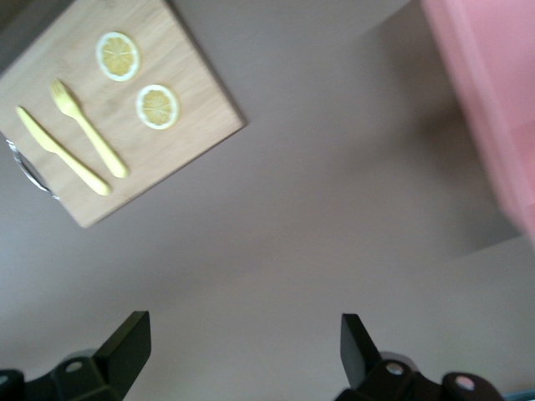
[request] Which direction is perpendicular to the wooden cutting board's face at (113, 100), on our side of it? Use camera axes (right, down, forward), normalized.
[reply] x=-0.14, y=0.37, z=-0.92
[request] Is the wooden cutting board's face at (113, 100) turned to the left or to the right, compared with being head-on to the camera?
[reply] left
